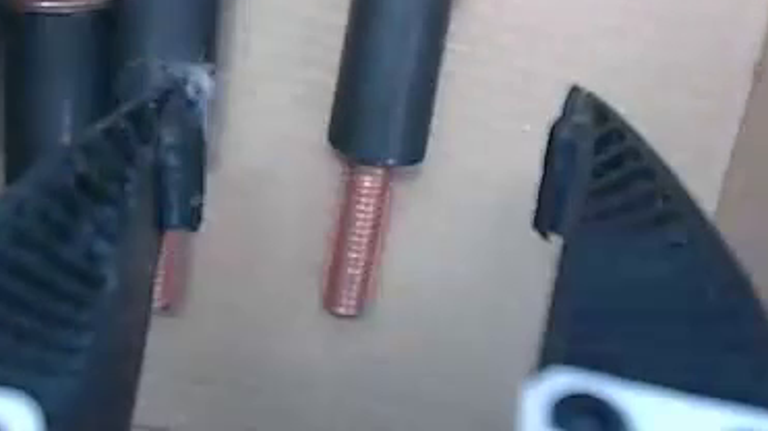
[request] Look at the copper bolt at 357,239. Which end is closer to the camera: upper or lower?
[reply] upper
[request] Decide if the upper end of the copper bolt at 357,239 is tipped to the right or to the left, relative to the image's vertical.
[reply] right
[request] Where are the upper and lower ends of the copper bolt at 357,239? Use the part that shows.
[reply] 372,164 and 342,317
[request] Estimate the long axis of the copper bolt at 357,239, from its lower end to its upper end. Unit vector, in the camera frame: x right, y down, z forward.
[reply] [0.20, -0.90, -0.39]
